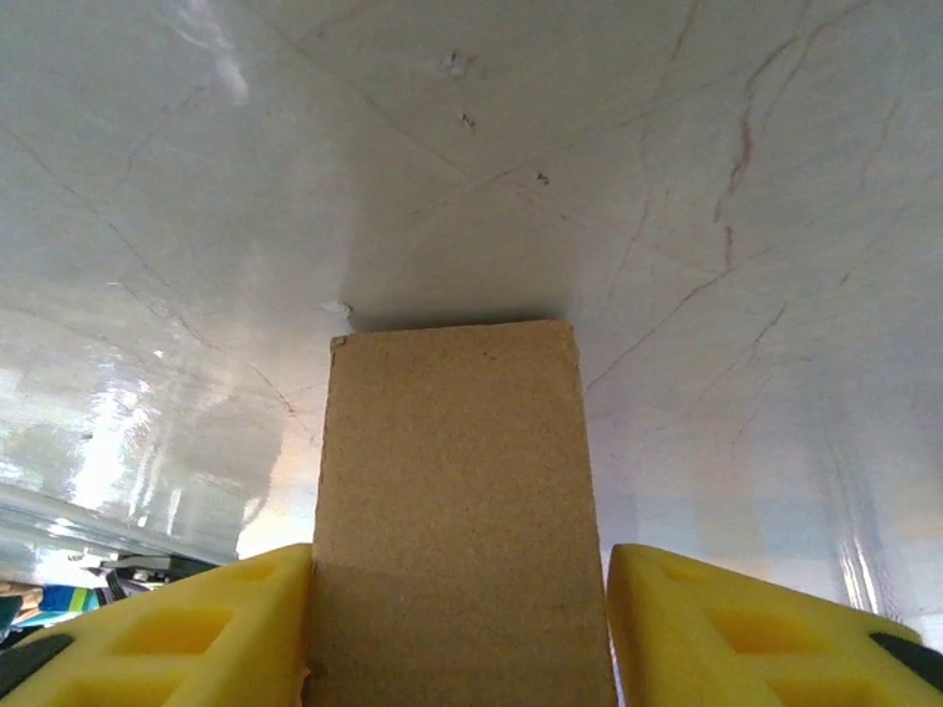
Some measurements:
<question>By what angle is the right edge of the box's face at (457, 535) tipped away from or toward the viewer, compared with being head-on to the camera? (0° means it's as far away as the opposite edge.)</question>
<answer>toward the viewer by 8°</answer>
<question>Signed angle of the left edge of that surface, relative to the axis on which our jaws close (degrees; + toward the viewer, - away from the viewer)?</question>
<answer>-8</answer>
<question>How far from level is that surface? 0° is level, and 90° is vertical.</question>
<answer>87°</answer>
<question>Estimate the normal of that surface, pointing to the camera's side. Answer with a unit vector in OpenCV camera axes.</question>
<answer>[-0.12, -0.39, -0.91]</answer>
